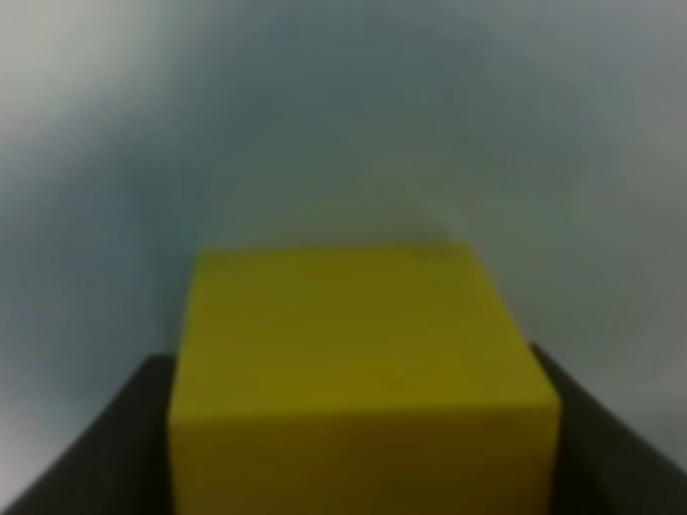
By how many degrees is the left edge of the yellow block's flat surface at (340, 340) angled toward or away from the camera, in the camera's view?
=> 2° toward
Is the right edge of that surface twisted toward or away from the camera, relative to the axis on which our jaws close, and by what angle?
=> 1° toward
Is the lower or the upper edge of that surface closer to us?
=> lower
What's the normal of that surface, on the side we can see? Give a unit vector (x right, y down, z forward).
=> (0.03, -0.84, -0.55)
